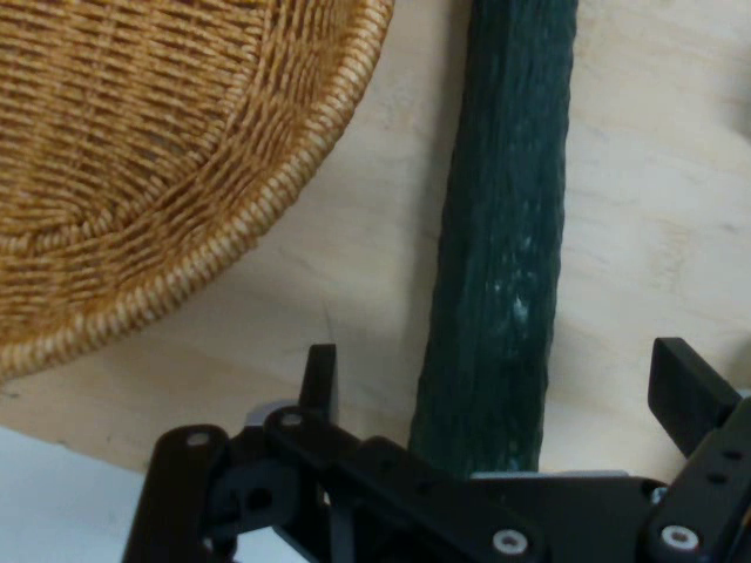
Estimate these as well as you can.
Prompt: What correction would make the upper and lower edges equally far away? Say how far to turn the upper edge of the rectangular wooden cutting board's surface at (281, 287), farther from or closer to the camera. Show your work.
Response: Normal (right, down, forward): x=0.02, y=-0.11, z=-0.99
Result: turn it closer to the camera by 6°

